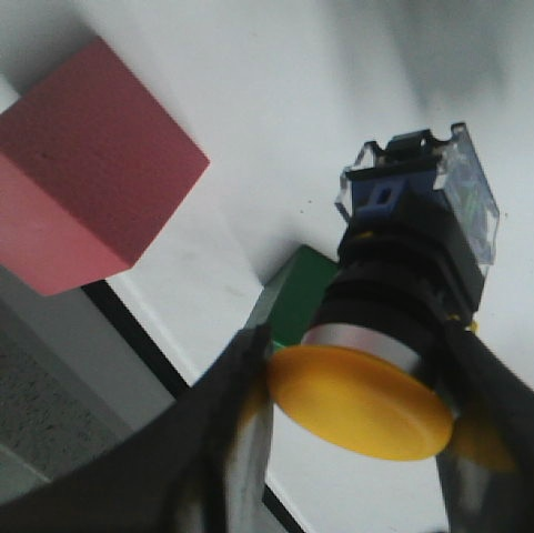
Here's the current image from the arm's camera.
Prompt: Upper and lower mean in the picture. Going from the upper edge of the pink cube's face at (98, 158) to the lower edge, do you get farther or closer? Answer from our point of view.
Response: Closer

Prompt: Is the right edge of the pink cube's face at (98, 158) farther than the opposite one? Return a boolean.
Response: True

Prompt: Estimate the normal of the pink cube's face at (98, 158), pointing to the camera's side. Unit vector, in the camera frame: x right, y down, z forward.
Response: [0.70, -0.17, -0.69]

